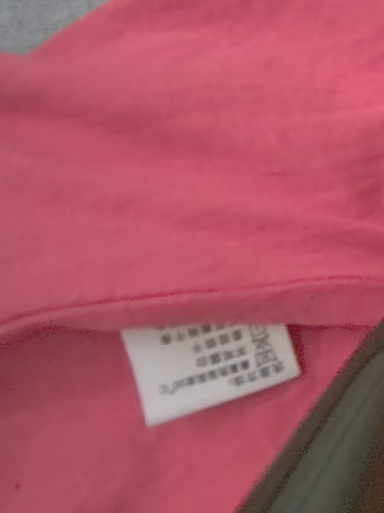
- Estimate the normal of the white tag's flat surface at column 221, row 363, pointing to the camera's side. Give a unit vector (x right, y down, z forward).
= x=-0.26, y=-0.25, z=-0.93
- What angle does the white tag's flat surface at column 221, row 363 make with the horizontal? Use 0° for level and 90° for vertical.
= 20 degrees
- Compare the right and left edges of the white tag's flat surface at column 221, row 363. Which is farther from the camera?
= the left edge
